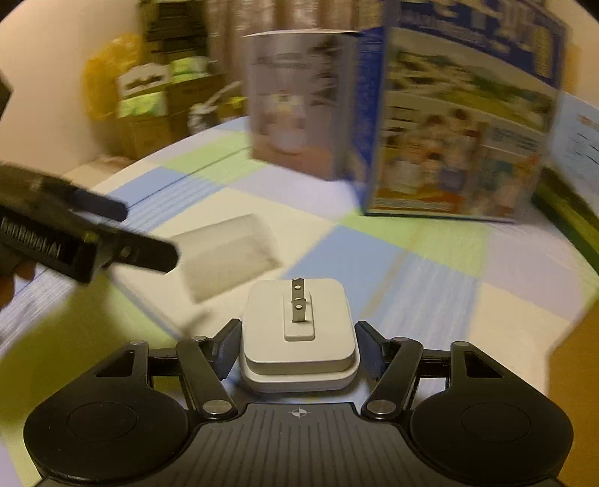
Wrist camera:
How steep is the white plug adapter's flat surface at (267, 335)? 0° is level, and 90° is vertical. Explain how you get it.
Normal (right, down, forward): (-0.02, -0.81, -0.59)
Up: (0.02, -0.77, -0.63)
Result: 4 deg
